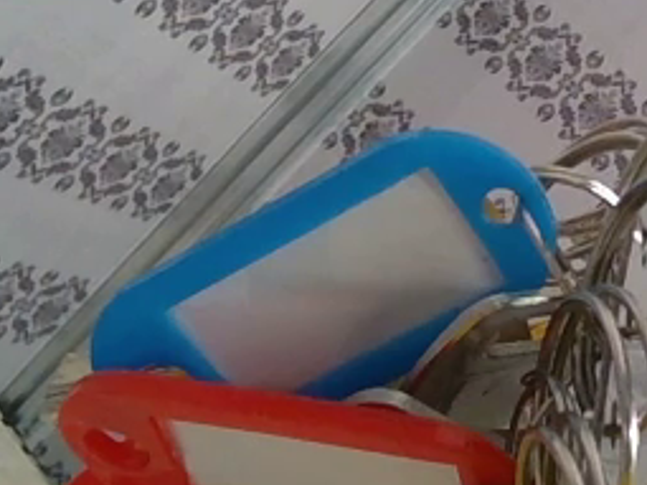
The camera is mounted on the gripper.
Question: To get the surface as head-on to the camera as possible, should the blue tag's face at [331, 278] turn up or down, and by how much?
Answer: turn it up by 12°

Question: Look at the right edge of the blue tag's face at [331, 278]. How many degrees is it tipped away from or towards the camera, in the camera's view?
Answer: towards the camera by 14°

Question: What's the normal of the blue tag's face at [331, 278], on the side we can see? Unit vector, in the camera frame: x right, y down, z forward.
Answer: x=-0.25, y=0.17, z=-0.95

